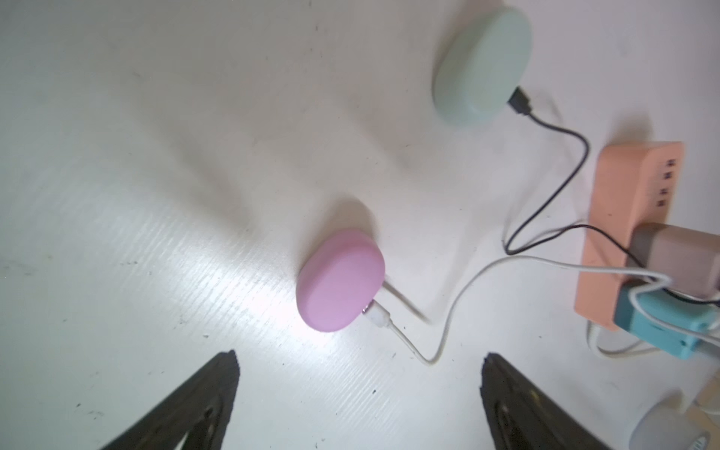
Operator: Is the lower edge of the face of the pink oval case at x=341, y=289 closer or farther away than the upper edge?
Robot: Farther away
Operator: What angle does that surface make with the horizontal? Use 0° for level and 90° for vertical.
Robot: 1°
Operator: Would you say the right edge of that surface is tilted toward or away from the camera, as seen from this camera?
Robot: Away
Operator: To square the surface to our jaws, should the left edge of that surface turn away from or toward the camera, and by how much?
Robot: Turn it 17° away from the camera
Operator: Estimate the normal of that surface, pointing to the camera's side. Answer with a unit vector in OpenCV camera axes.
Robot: x=0.29, y=0.26, z=-0.92
